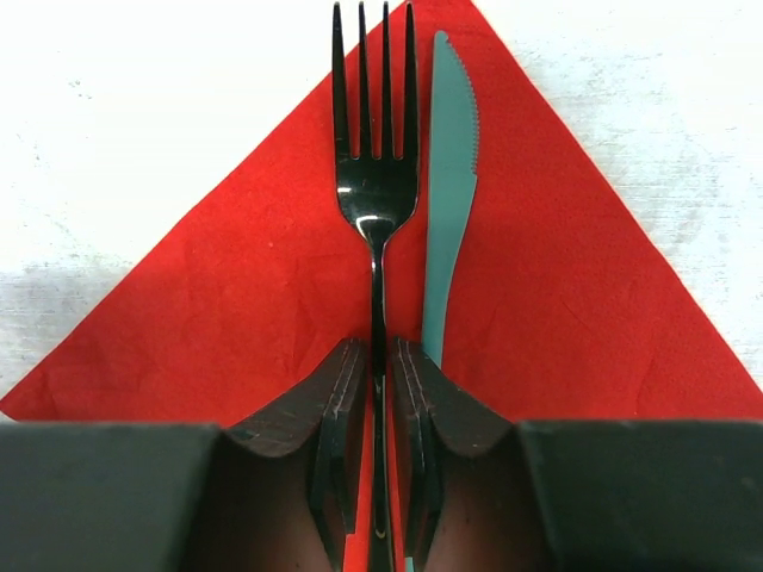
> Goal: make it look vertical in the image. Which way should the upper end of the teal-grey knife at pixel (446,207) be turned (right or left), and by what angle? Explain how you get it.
Ends: upper (462,31); lower (431,364)
Result: turn it 5° left
